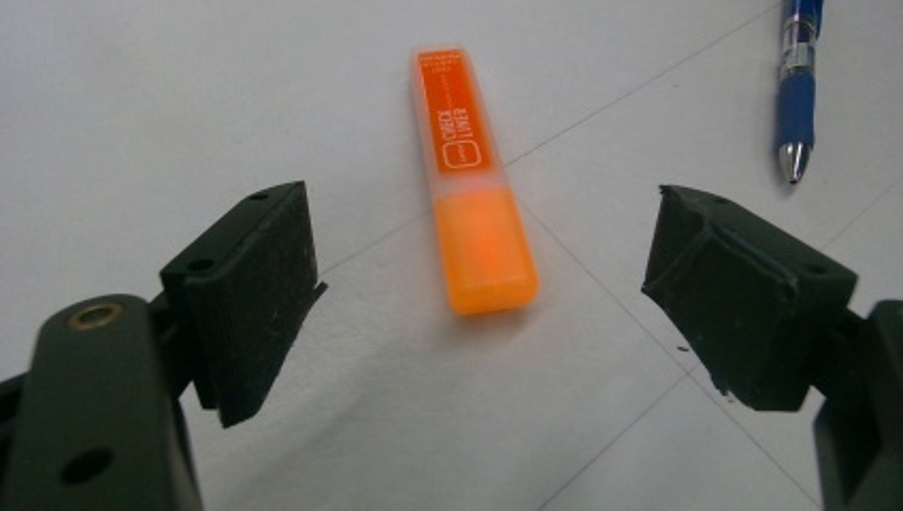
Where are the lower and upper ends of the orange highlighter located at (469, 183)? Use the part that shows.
(500, 310) and (435, 46)

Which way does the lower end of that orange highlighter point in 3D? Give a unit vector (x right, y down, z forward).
x=0.17, y=0.85, z=-0.50

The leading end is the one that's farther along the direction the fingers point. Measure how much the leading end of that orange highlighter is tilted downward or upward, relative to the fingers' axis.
upward by 42°

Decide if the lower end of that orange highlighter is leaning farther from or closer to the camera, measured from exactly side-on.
closer to the camera

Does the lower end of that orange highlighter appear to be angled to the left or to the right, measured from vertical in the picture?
to the right

